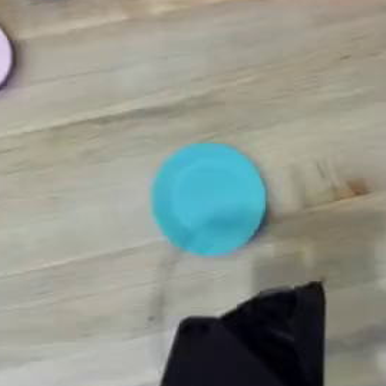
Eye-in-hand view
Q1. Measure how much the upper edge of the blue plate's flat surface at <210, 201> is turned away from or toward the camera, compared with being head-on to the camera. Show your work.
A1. Normal (right, down, forward): (-0.22, -0.12, -0.97)
Result: away by 6°

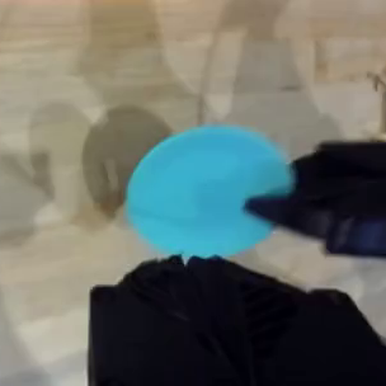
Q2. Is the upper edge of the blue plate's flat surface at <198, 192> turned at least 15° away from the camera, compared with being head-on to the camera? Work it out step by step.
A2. Normal (right, down, forward): (0.07, 0.50, -0.86)
Result: no

